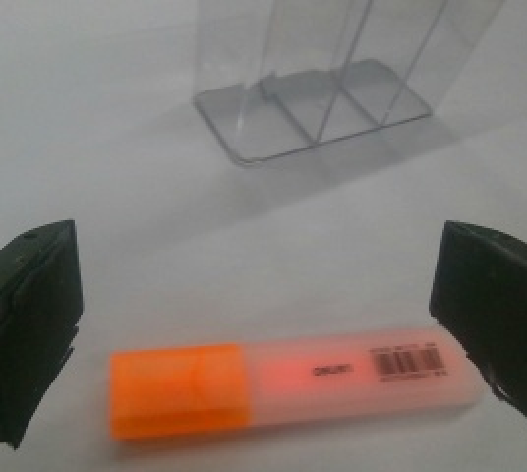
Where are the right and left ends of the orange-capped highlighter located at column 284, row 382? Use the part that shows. column 475, row 362 and column 110, row 400
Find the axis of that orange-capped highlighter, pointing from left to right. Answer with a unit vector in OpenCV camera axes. (0.96, -0.04, 0.27)
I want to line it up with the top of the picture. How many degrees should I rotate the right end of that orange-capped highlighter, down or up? Turn it down by 6 deg.
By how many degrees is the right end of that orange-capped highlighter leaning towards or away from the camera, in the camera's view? Away from the camera by 19 deg.
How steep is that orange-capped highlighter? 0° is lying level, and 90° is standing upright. 1 deg.
